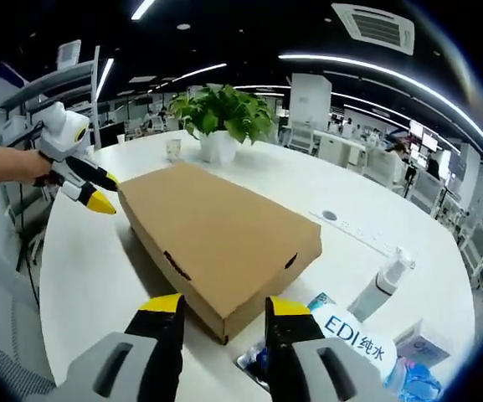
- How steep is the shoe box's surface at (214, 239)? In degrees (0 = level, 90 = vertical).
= 2°
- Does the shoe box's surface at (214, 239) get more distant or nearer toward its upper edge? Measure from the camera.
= more distant
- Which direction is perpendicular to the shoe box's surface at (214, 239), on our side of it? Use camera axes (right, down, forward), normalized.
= x=0.05, y=-0.86, z=-0.51
